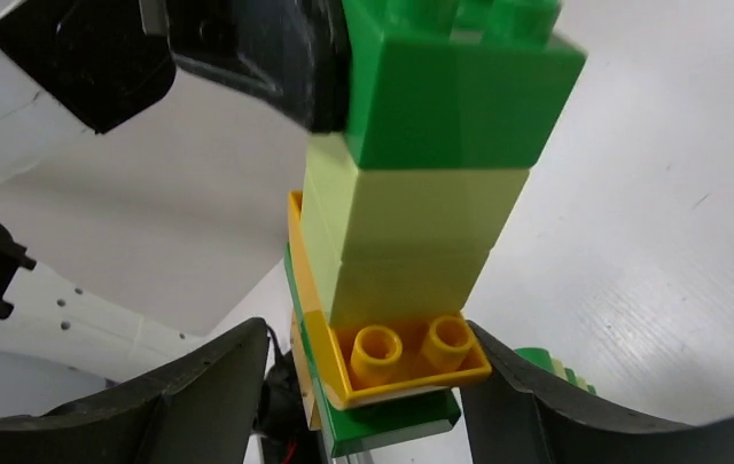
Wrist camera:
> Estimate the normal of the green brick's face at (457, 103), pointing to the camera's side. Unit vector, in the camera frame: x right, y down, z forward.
[0.25, 0.62, -0.74]
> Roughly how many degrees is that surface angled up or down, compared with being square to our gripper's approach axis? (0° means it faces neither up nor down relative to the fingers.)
4° up.
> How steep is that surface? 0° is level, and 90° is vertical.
87°.
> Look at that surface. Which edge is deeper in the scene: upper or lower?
The lower edge.
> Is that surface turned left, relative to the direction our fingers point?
No.
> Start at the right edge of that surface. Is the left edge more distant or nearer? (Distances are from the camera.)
Nearer.
